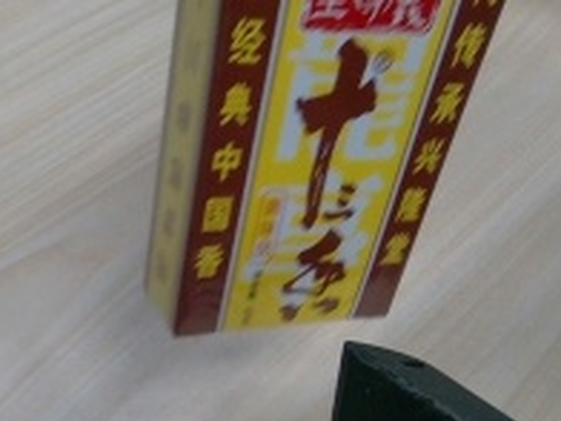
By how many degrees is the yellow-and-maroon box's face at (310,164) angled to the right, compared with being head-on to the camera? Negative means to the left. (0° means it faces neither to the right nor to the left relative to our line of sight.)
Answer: 31
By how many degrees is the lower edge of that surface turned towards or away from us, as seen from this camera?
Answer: 15 deg away from us
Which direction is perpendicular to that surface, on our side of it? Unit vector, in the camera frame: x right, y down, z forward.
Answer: x=0.46, y=0.28, z=-0.84
